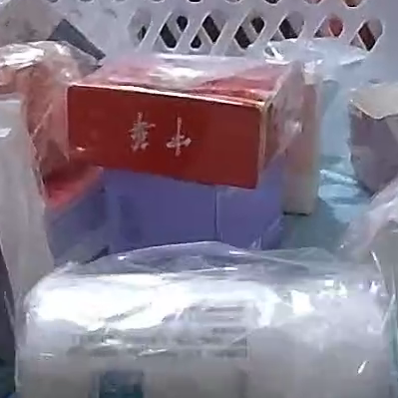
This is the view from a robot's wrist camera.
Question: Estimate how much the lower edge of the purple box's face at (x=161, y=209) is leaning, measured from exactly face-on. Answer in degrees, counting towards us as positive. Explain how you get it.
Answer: Normal (right, down, forward): (-0.33, 0.52, -0.79)
Result: -35

